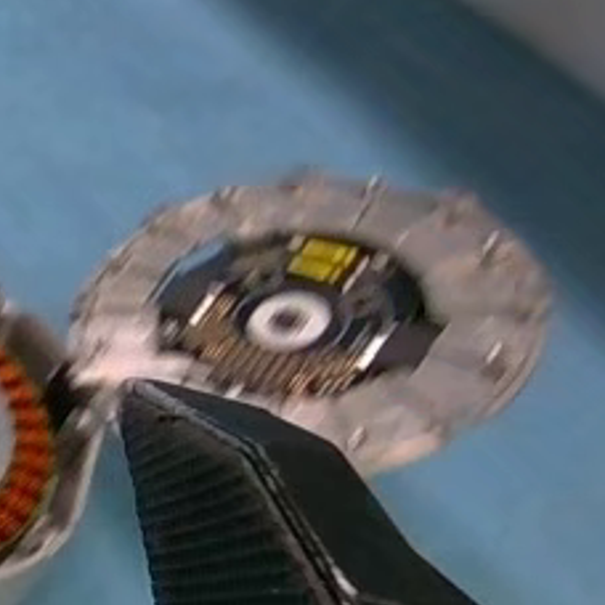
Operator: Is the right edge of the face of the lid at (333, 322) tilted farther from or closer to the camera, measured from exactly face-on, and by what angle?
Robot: Closer by 1°
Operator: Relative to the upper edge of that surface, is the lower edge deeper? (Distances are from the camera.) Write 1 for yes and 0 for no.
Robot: 0
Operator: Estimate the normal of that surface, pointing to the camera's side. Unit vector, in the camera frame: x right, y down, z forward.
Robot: (-0.03, -0.63, -0.77)
